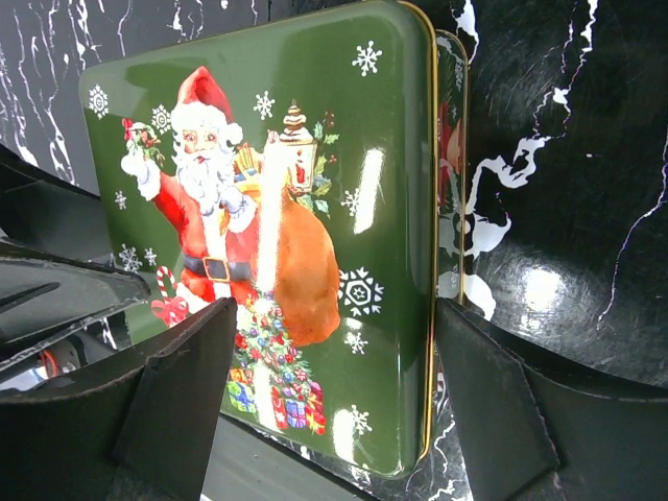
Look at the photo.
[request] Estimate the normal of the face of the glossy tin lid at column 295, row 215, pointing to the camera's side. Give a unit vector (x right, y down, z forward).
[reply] (-0.51, 0.26, -0.82)
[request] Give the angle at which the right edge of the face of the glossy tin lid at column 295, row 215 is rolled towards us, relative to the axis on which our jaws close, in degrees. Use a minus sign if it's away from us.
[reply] 30
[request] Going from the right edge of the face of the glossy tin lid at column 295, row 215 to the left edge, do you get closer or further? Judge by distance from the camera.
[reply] further
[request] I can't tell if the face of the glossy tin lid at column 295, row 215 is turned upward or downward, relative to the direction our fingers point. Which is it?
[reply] upward
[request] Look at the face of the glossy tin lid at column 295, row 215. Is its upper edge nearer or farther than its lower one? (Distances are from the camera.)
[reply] nearer
